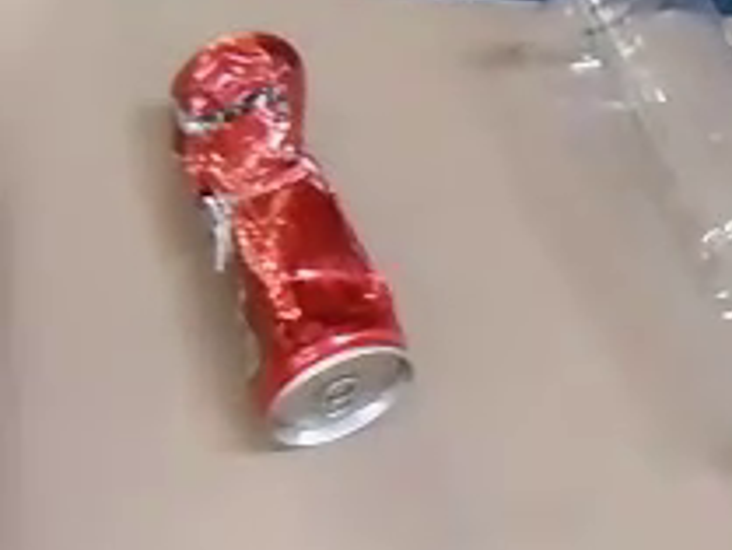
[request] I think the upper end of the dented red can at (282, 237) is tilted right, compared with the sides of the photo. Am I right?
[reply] No
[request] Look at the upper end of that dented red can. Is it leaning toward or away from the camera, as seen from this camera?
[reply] Away from the camera
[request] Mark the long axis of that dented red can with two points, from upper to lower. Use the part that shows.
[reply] (212, 42) and (364, 428)
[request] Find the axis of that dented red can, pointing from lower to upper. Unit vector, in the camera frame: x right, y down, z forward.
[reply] (-0.39, -0.82, 0.41)
